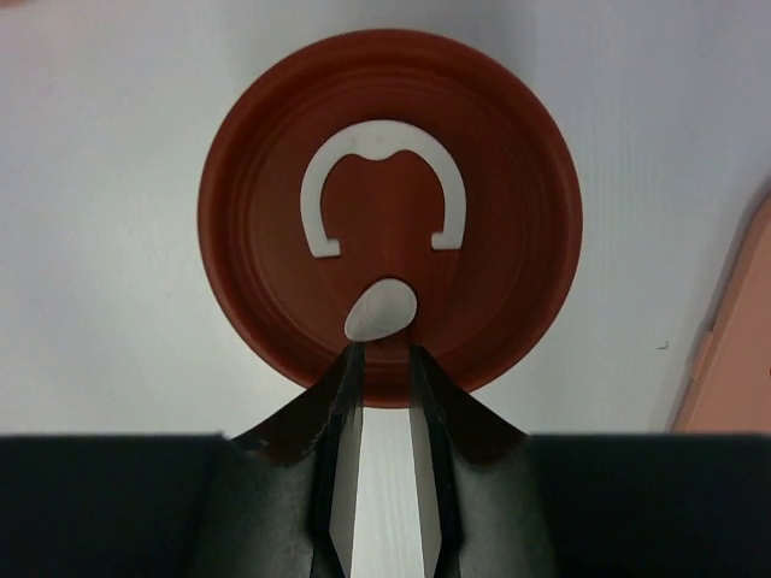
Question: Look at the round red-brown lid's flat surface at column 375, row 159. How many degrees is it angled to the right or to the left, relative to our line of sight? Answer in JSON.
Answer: {"direction": "left", "degrees": 6}

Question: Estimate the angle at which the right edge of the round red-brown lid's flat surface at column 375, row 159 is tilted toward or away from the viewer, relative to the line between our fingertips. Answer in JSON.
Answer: {"direction": "toward", "degrees": 4}

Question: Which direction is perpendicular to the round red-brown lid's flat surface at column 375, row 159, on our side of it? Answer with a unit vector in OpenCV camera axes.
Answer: x=-0.09, y=0.24, z=-0.97

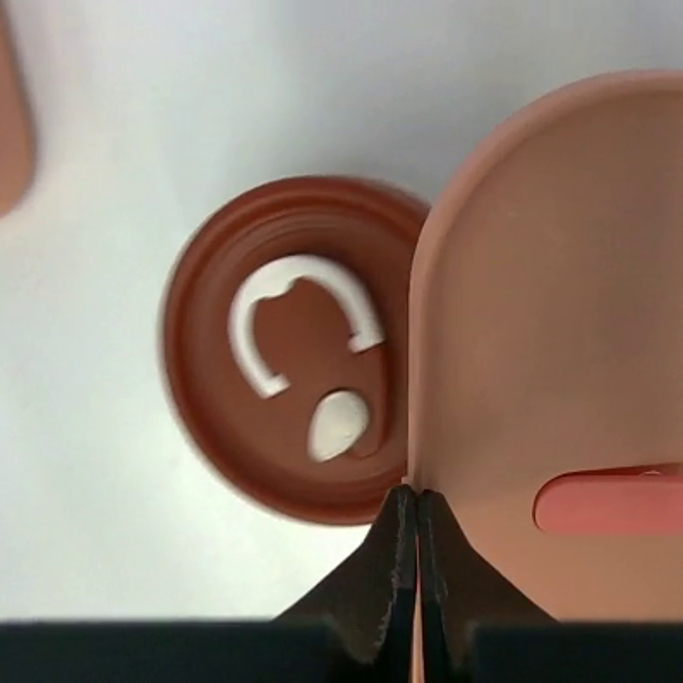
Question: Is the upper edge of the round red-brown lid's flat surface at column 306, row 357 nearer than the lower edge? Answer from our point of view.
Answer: Yes

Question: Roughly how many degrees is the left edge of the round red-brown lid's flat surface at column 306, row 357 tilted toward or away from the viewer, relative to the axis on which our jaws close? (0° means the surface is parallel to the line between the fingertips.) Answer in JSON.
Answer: {"direction": "away", "degrees": 14}

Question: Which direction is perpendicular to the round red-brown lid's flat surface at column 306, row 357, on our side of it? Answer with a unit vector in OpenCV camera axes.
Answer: x=-0.36, y=0.19, z=-0.91

